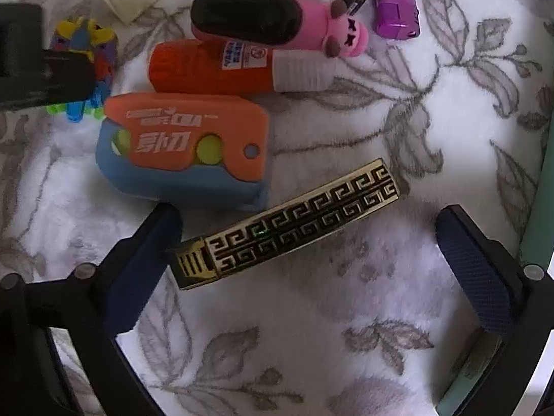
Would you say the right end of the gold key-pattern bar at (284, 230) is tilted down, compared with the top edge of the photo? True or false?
False
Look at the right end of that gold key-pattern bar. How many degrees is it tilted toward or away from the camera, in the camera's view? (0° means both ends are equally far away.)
Toward by 5 deg
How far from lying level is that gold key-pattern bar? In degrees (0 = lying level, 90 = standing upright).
0 deg
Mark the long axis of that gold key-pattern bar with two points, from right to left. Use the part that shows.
(393, 179) and (172, 271)
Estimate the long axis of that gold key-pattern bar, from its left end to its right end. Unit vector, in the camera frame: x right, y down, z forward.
[0.92, -0.39, -0.07]
